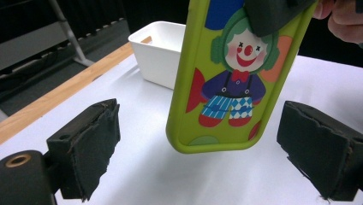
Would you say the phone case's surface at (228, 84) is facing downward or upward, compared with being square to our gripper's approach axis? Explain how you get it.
Normal (right, down, forward): [0.32, 0.42, -0.85]
Fingers: [0.00, -0.32, 0.95]
Result: Down.
